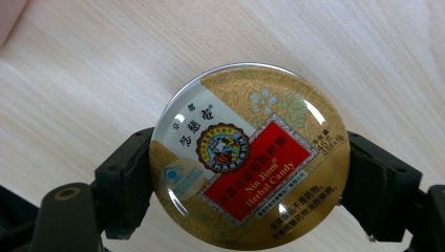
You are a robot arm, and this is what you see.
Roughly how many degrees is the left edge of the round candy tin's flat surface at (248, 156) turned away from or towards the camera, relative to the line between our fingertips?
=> Away by 1°
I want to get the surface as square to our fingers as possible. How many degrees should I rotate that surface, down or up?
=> Turn it down by 3°
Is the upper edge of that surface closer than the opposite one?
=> Yes
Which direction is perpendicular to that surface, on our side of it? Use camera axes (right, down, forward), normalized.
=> x=-0.01, y=0.24, z=-0.97
